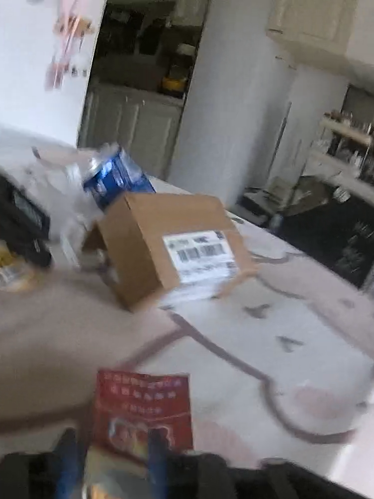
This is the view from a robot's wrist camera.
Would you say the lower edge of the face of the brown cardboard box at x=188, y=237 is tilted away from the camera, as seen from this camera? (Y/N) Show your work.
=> Normal (right, down, forward): [0.62, -0.44, -0.65]
Result: N
